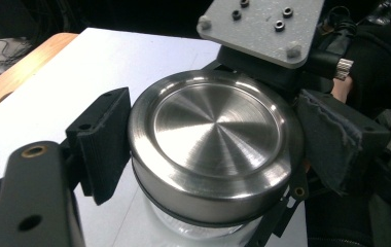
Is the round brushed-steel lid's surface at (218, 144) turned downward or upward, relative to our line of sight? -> up
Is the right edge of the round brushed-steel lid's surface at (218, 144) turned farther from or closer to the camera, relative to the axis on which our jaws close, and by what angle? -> farther by 4°
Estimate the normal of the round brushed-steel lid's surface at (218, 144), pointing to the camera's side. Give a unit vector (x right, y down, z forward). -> (0.05, -0.60, -0.80)
